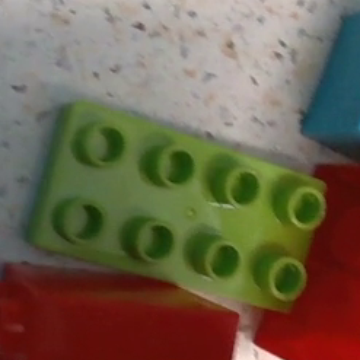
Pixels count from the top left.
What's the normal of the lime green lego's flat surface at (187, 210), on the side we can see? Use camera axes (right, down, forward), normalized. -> (0.46, 0.01, -0.89)
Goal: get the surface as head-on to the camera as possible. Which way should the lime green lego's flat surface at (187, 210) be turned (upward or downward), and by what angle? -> turn it up by 4°
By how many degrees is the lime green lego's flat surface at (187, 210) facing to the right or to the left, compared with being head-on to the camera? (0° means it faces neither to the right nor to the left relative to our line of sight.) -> right by 28°
